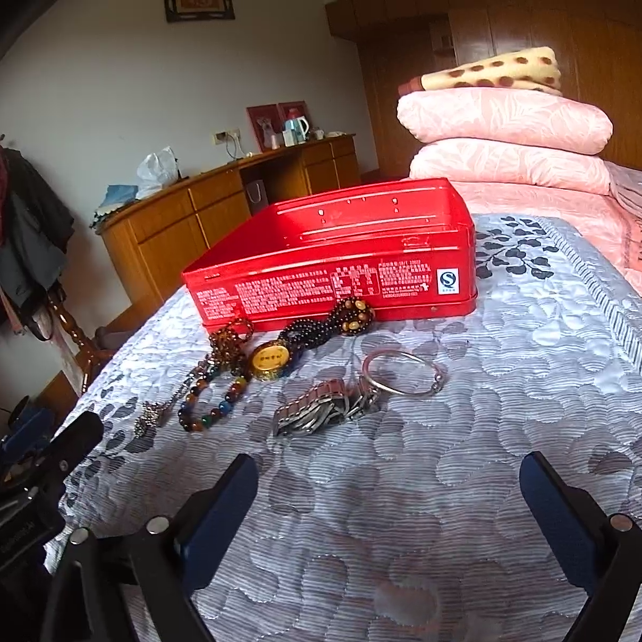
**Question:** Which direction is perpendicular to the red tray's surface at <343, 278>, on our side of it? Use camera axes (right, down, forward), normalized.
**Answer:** (-0.24, 0.55, -0.80)

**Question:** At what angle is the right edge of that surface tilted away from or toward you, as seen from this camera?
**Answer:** 12 degrees toward me.

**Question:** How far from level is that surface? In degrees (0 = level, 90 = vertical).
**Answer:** 90 degrees.

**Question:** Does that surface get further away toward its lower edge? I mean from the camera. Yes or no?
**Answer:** Yes.

